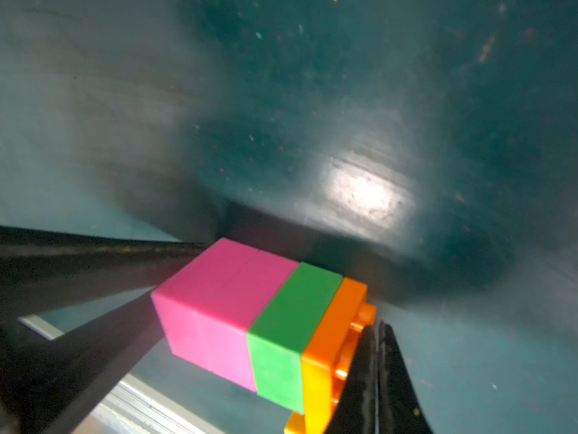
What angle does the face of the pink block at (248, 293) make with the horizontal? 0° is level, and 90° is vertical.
86°.

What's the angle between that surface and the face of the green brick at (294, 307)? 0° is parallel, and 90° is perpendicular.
2°.

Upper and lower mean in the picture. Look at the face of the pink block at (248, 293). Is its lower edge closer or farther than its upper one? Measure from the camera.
Closer.

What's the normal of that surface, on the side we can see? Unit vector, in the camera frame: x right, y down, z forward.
[-0.04, -0.81, -0.59]

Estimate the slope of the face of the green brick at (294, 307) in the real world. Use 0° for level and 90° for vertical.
84°.

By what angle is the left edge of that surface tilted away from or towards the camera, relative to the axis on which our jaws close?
Towards the camera by 5°.

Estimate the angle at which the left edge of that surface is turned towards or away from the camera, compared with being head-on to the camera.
Away from the camera by 6°.

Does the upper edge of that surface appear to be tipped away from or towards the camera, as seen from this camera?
Away from the camera.

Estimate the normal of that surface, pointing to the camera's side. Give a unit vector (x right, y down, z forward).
[-0.07, -0.79, -0.60]

